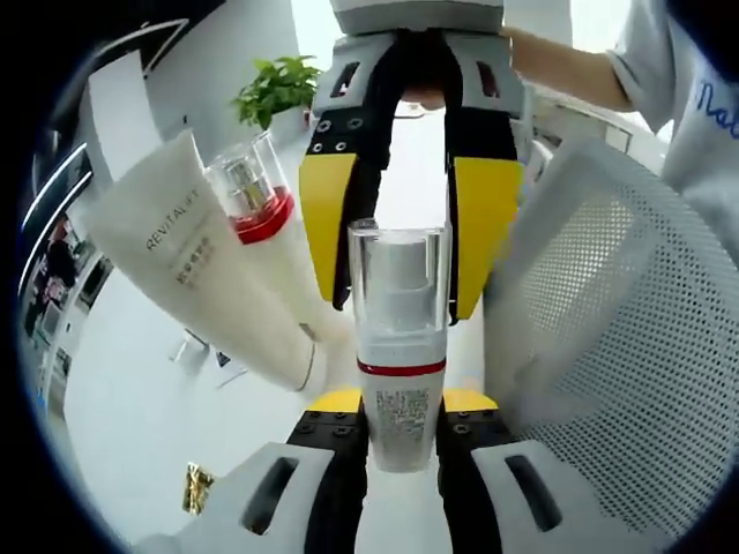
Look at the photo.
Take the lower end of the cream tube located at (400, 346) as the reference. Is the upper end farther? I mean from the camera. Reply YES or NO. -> NO
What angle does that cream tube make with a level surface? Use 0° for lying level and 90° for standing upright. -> 54°.
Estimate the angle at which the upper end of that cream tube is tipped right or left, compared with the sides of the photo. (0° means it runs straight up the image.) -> 0°.
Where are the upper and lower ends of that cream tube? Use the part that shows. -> (399, 220) and (400, 471)
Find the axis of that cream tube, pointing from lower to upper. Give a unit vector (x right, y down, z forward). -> (-0.04, -0.97, -0.23)
